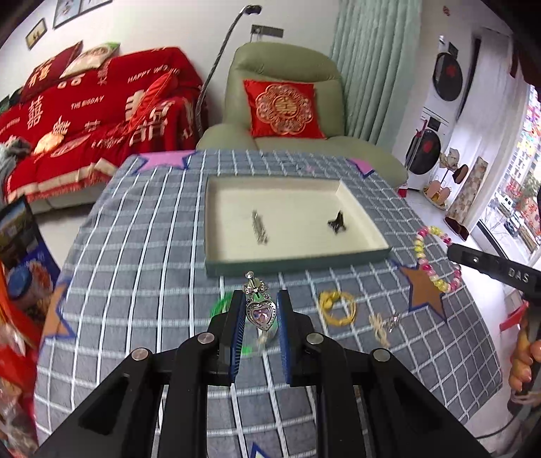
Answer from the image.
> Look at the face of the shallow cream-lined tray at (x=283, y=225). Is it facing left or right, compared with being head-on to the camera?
right
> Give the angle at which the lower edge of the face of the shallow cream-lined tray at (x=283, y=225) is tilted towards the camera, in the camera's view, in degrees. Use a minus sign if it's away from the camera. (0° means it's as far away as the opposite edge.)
49
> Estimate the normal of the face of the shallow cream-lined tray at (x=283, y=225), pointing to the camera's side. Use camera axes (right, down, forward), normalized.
[0.14, -0.73, -0.66]
